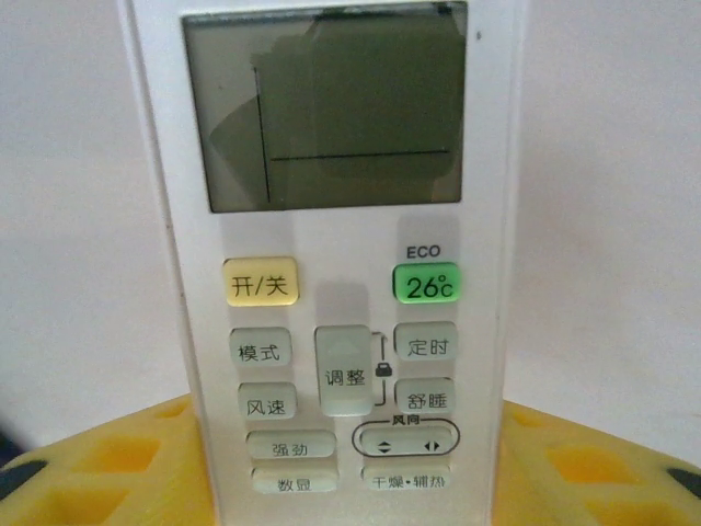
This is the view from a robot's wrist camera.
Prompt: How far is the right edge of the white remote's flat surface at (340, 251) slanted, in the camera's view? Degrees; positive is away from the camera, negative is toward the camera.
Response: -4

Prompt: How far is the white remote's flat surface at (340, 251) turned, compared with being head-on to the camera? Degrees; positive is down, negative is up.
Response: 14

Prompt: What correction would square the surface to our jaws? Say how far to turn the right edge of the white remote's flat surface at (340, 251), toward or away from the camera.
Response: Turn it 2 degrees away from the camera

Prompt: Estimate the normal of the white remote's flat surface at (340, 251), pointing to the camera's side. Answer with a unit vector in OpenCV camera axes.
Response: (-0.04, 0.26, -0.96)

